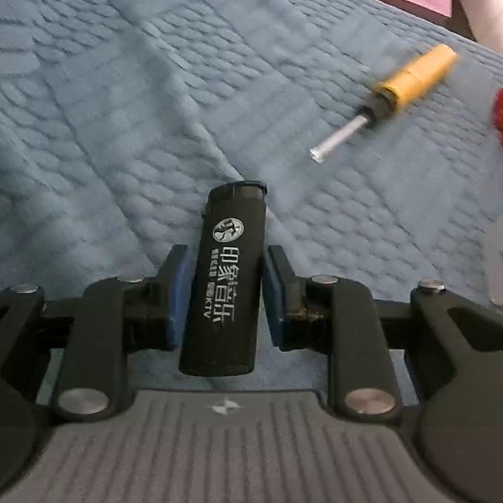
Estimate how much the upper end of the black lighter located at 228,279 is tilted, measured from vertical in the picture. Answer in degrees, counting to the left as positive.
-6
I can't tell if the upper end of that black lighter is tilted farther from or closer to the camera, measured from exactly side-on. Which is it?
farther
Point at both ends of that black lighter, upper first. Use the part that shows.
239,179 and 216,379
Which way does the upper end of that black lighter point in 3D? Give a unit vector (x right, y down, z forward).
x=0.06, y=-0.81, z=0.58
